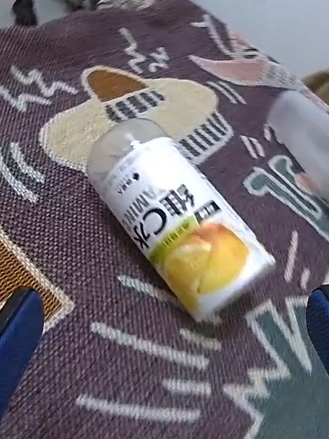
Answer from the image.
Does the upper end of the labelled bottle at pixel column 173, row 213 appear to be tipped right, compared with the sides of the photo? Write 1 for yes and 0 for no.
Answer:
0
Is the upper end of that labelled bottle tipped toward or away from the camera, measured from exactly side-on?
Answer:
away from the camera
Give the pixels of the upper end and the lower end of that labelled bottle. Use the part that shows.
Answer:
column 109, row 129 and column 237, row 297
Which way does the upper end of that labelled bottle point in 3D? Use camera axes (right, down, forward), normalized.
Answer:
x=-0.58, y=-0.78, z=0.24
